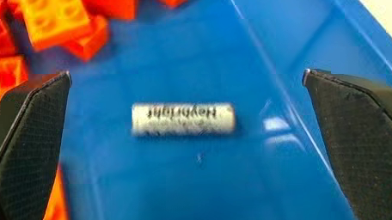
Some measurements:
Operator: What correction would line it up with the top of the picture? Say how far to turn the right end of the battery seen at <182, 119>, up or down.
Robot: turn it 2° down
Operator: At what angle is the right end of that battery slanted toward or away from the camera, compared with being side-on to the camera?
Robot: 5° away
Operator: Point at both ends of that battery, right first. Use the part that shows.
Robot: <235, 117> and <131, 120>
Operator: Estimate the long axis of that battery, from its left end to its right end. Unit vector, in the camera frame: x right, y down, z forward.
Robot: (0.99, -0.04, 0.13)
